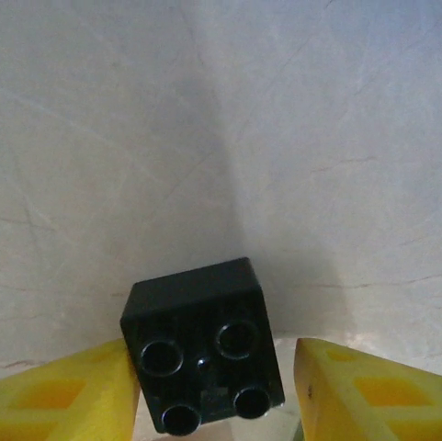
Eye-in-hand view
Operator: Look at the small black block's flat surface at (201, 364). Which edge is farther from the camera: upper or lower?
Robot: the lower edge
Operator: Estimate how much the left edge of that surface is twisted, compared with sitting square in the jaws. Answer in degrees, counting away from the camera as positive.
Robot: -3
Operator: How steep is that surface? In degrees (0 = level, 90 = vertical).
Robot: 3°
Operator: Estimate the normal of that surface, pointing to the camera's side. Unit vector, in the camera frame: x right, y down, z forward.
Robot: [0.08, 0.18, -0.98]
